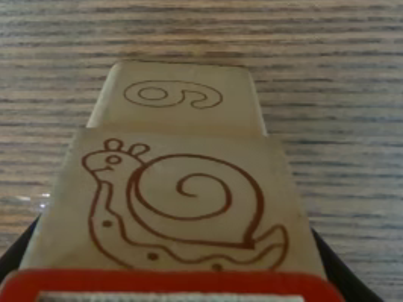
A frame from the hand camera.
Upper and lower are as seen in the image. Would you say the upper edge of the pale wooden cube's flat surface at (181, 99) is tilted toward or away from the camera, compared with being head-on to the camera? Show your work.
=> Normal (right, down, forward): x=0.08, y=-0.84, z=-0.54
Result: away
